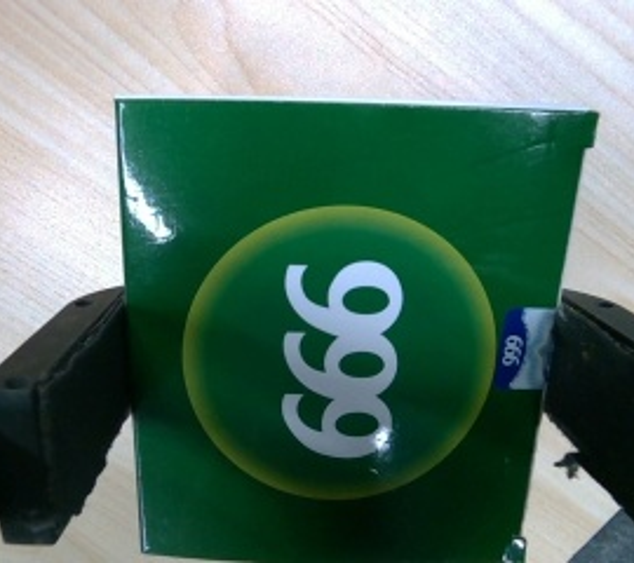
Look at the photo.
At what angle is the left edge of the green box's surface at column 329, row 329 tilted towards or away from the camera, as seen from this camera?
Towards by 2 degrees.
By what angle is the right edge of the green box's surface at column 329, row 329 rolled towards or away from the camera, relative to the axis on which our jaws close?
Towards by 3 degrees.
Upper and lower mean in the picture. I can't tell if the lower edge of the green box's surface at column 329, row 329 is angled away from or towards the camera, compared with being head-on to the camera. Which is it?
Away.
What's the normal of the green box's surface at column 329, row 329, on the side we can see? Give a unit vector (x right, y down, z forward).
(0.01, 0.25, -0.97)
